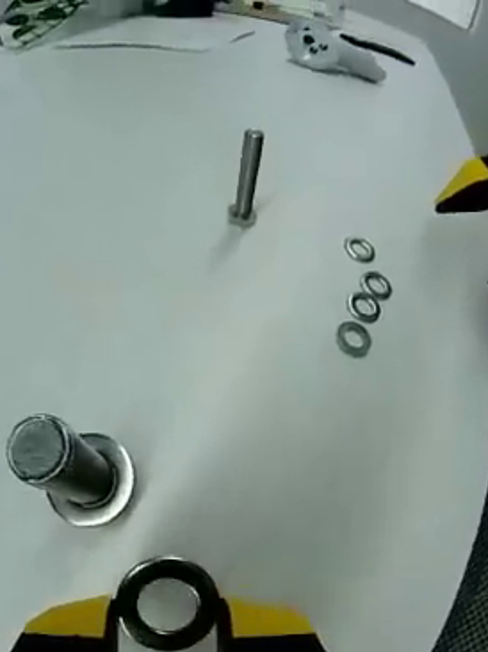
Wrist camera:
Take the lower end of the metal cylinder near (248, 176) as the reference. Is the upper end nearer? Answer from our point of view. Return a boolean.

True

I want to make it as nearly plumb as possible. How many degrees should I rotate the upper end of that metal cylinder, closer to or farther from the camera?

0°.

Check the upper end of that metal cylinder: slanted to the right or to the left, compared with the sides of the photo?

Right.

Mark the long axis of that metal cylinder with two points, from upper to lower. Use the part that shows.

(255, 129) and (239, 224)

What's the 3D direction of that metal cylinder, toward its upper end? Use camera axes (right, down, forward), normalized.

x=0.17, y=-0.51, z=-0.84

